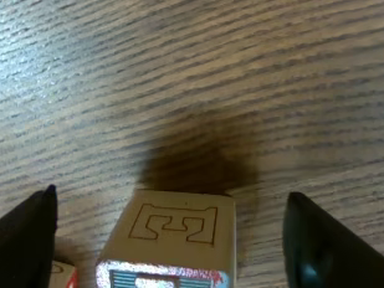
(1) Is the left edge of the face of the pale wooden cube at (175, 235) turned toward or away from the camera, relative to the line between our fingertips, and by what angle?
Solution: away by 2 degrees
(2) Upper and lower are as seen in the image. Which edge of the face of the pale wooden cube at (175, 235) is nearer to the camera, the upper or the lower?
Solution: lower
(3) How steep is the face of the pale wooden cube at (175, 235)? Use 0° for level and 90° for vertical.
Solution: 86 degrees
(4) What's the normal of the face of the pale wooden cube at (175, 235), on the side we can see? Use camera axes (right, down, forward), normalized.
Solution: [-0.02, -0.89, -0.45]
